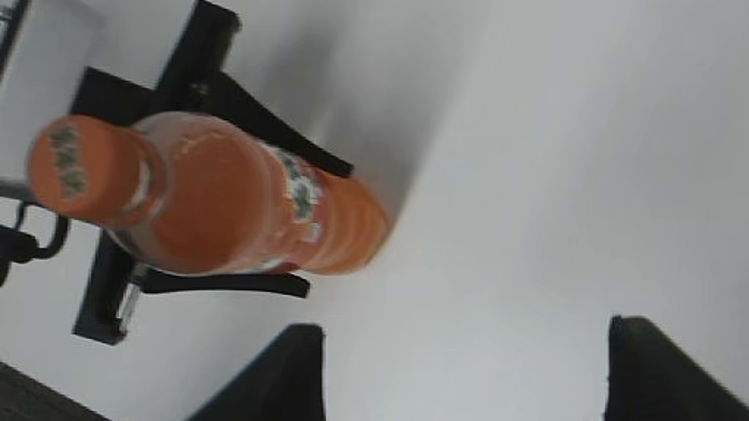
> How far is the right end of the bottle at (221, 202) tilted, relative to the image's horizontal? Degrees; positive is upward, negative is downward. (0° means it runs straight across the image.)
-12
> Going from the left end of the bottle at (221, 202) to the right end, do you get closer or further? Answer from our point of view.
further
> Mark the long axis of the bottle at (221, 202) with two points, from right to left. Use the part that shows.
(386, 238) and (28, 160)
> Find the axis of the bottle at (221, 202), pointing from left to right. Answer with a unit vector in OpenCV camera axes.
x=0.42, y=0.13, z=0.90
